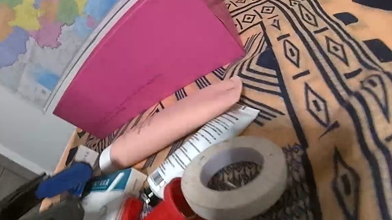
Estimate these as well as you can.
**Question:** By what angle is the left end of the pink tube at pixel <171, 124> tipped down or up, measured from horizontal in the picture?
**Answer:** Down by 30°

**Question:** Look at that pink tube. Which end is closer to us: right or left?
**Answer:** The right end

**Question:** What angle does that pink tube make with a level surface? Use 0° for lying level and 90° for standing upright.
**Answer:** 3°

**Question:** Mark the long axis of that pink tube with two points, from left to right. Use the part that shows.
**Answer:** <100, 168> and <244, 85>

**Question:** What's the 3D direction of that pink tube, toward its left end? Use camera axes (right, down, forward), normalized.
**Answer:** (-0.83, 0.48, 0.30)

